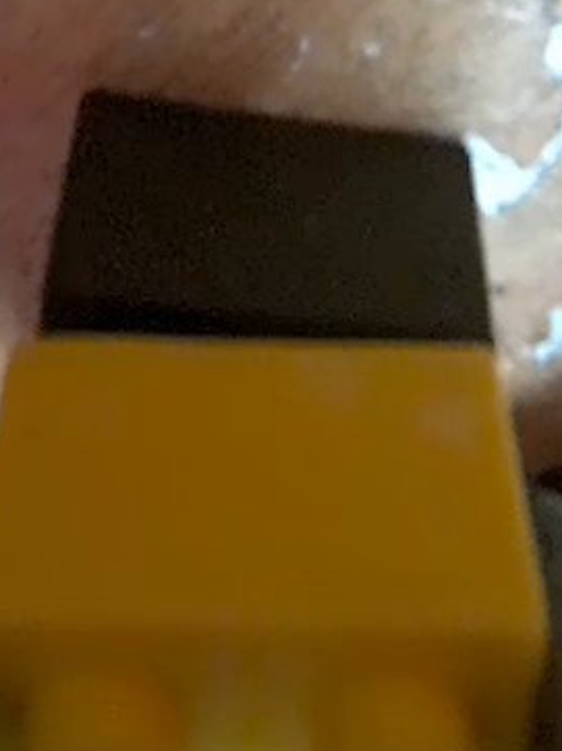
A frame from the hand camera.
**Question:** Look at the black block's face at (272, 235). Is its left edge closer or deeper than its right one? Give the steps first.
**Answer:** Normal (right, down, forward): (0.15, -0.58, -0.80)
Result: closer

